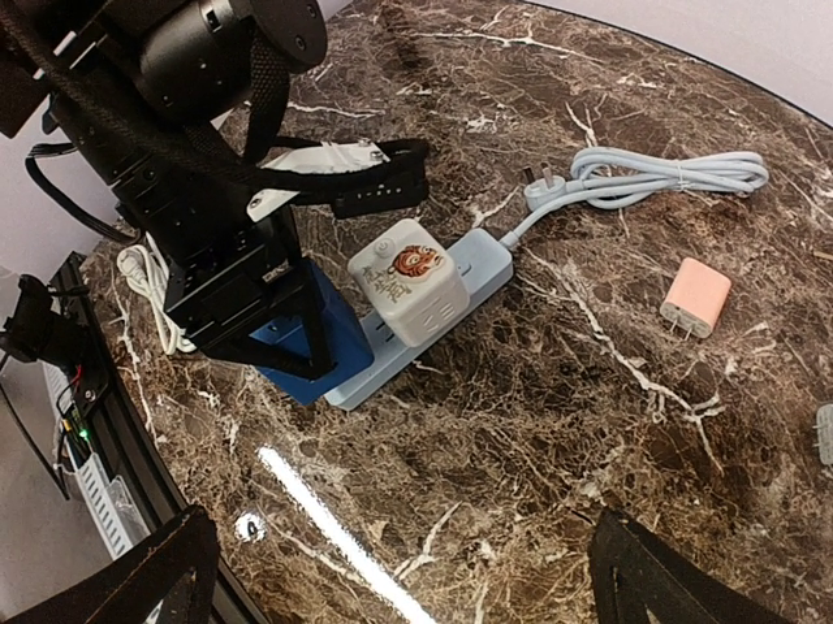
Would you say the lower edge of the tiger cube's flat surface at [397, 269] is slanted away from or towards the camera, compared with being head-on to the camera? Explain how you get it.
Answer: Normal (right, down, forward): x=-0.26, y=-0.40, z=-0.88
Result: towards
